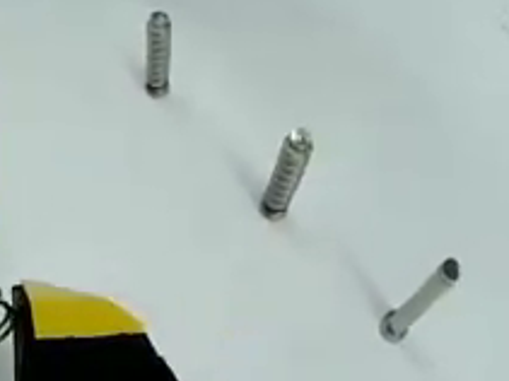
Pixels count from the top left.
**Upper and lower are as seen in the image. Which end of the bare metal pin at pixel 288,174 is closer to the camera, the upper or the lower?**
The upper end.

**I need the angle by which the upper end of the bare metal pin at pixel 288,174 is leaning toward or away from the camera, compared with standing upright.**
0°.

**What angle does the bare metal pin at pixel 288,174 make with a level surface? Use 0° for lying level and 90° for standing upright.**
89°.

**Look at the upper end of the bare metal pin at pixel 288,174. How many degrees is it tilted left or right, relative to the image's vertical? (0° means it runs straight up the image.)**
Right by 22°.

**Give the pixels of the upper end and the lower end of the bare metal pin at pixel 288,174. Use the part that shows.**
305,129 and 269,218

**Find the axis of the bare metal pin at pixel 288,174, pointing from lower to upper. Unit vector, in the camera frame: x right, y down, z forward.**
(0.22, -0.59, -0.78)

